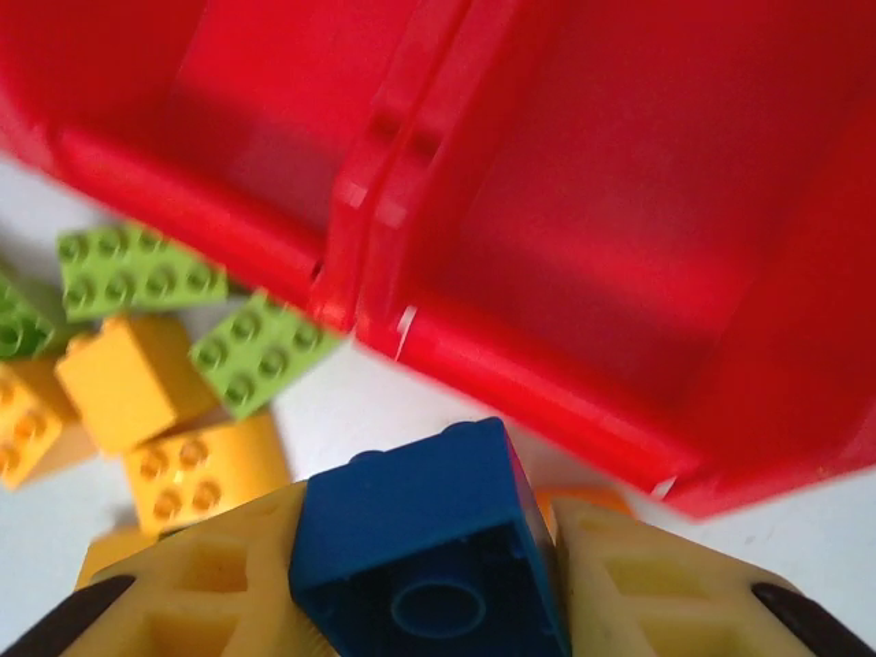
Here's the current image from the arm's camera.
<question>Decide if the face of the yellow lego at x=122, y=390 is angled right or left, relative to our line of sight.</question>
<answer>left</answer>
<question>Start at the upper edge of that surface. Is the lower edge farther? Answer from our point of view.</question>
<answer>yes</answer>
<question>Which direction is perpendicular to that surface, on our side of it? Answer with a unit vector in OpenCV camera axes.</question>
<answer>[-0.11, 0.08, -0.99]</answer>
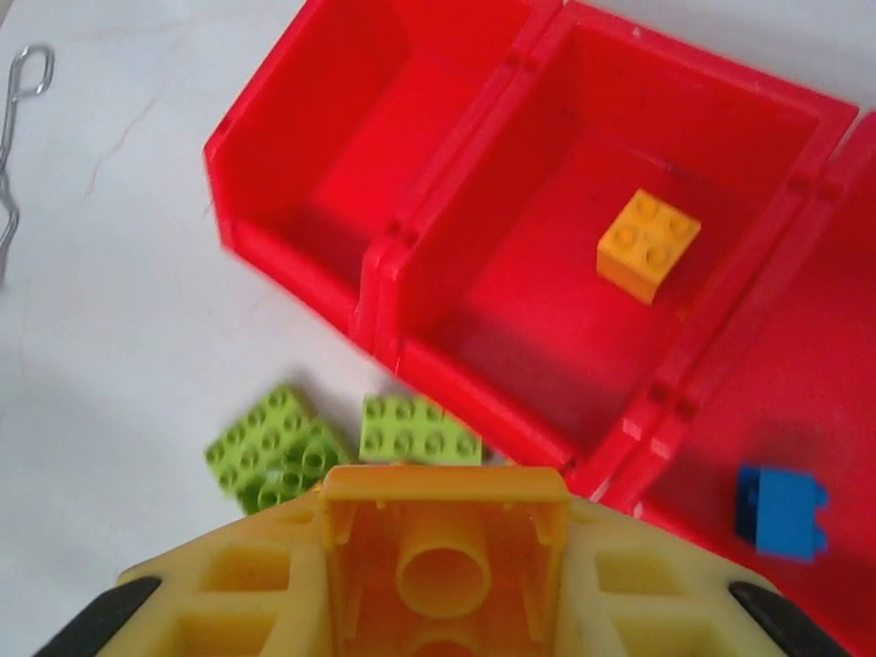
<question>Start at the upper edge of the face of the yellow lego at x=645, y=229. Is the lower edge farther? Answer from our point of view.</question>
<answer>no</answer>
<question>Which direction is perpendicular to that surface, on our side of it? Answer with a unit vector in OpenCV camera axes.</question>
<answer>[-0.32, -0.17, -0.93]</answer>
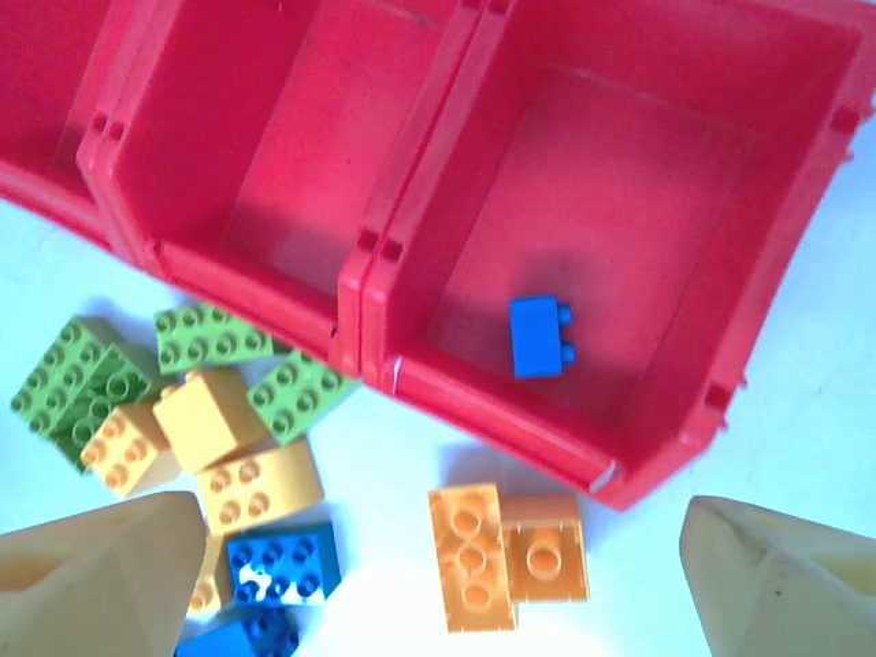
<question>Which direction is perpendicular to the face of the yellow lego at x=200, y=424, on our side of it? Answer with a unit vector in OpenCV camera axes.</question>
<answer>[-0.19, -0.03, -0.98]</answer>
